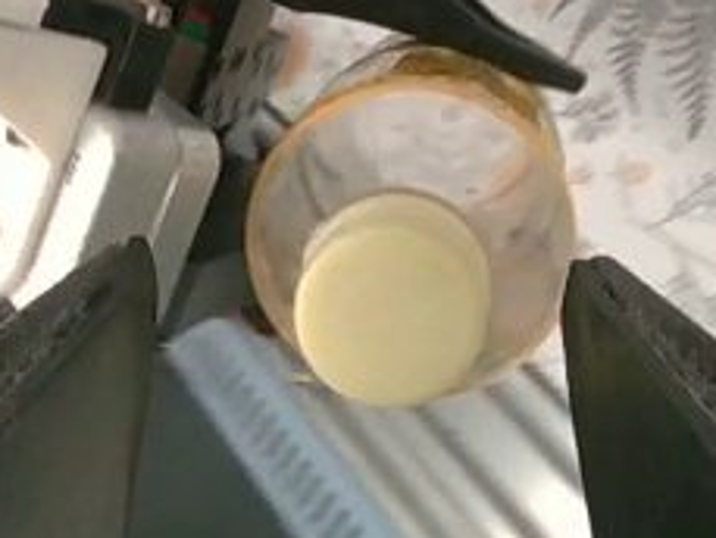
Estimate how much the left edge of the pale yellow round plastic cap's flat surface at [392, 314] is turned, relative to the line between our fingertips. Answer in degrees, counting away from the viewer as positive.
7
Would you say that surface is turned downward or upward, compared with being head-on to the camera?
Downward
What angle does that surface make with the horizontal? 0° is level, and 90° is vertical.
40°
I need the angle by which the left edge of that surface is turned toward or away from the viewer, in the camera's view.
Away from the viewer by 6°
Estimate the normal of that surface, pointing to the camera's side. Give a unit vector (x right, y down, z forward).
x=-0.13, y=0.19, z=-0.97
